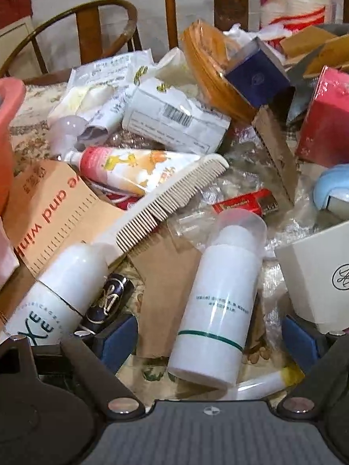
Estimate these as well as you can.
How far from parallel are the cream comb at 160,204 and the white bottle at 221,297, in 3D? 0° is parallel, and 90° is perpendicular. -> 39 degrees.
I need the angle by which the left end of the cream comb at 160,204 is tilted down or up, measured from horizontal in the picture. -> Down by 39 degrees.
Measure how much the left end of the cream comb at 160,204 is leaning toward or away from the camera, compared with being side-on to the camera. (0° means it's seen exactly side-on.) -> Toward the camera by 7 degrees.
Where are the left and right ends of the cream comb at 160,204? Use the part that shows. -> 100,255 and 222,156
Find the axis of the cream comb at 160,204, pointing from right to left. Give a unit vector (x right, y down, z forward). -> (-0.76, 0.64, -0.10)
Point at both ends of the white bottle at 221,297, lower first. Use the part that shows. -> 198,383 and 244,209
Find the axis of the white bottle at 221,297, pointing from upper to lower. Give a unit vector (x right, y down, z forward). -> (-0.31, 0.75, -0.58)
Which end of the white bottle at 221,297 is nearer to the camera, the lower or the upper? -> The lower end.
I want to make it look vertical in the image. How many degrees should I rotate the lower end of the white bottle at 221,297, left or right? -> Turn it right by 15 degrees.
